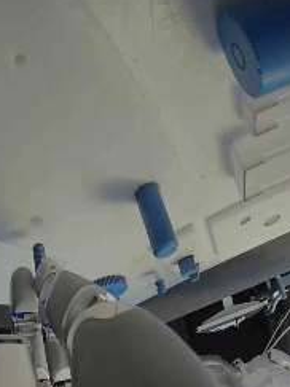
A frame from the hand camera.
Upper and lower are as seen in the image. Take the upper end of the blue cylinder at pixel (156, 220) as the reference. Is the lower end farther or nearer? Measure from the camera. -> Nearer.
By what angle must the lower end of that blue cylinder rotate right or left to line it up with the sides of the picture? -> Turn it left by 20°.
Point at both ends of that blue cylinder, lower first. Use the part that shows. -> (168, 256) and (143, 185)
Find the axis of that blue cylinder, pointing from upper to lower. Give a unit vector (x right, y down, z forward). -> [0.35, 0.75, -0.56]
